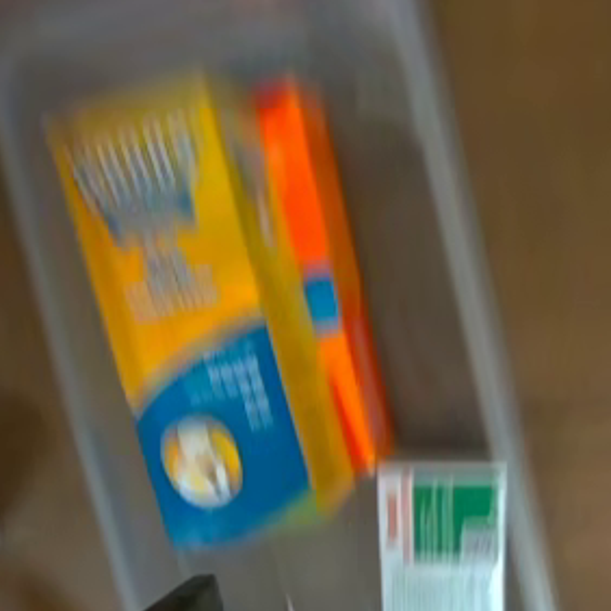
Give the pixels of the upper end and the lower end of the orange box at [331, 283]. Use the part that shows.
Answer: [283, 83] and [377, 469]
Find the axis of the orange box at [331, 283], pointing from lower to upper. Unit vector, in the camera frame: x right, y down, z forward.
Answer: x=-0.23, y=-0.97, z=0.02
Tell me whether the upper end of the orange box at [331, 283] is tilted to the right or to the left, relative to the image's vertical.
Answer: To the left.
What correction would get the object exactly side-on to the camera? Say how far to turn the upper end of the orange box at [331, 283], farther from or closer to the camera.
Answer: Turn it 2° closer to the camera.
